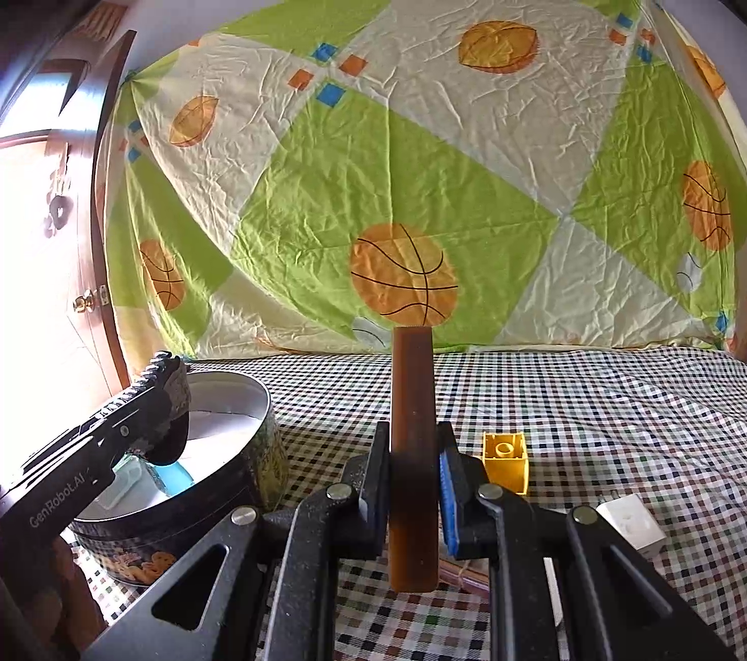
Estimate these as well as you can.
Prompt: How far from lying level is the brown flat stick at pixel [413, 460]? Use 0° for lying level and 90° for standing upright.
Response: 40 deg

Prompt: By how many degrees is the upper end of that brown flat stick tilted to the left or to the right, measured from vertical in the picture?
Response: 0 deg

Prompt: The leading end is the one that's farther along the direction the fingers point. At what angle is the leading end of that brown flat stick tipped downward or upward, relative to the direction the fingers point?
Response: 46 deg up

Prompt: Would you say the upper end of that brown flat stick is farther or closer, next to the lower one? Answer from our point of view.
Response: farther

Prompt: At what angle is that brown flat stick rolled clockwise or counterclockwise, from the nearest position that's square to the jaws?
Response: 1 deg CW

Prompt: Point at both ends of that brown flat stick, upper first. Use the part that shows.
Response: [414, 326] and [412, 592]

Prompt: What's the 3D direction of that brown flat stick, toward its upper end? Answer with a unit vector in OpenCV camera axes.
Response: [0.07, -0.84, 0.53]

